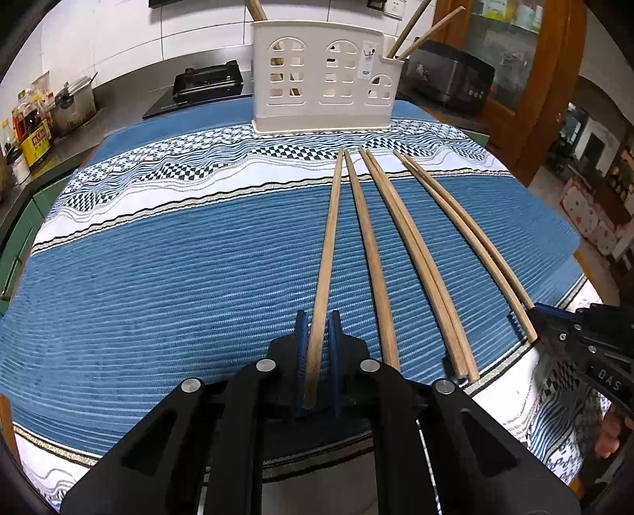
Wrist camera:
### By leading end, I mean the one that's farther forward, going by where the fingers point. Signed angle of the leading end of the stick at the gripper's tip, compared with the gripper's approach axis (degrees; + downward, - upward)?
-36

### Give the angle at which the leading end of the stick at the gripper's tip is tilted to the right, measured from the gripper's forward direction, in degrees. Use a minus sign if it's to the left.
9

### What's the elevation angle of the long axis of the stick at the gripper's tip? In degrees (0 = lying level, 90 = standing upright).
0°

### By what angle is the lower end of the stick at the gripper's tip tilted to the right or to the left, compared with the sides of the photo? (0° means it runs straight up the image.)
left by 7°

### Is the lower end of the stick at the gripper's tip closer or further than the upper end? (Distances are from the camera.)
closer

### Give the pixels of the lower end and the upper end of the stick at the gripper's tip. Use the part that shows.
(x=306, y=408) and (x=340, y=148)

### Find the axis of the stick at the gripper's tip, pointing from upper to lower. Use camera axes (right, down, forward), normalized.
[-0.13, 0.78, -0.62]

